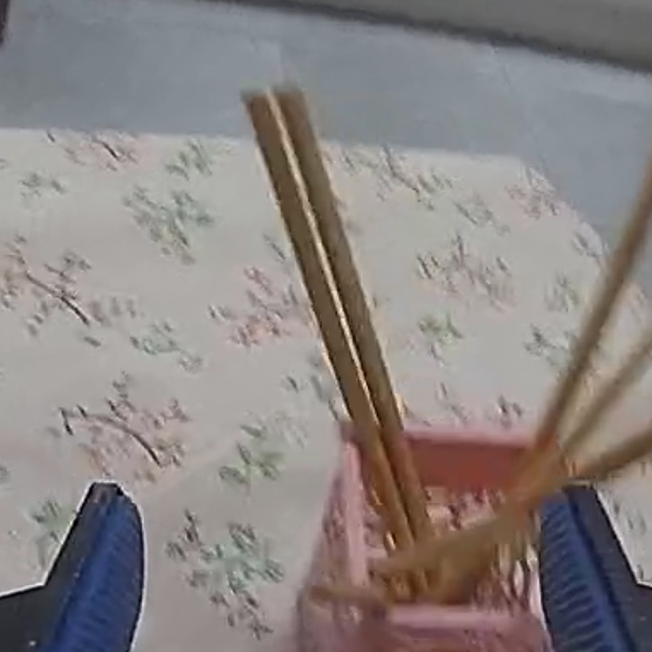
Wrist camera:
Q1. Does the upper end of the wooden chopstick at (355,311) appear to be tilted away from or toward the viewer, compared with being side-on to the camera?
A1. toward

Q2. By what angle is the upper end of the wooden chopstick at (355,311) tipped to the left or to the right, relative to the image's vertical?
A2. left by 17 deg

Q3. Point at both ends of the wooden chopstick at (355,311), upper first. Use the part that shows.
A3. (287,85) and (424,537)

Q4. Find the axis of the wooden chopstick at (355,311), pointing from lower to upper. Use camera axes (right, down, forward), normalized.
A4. [-0.28, -0.90, -0.33]

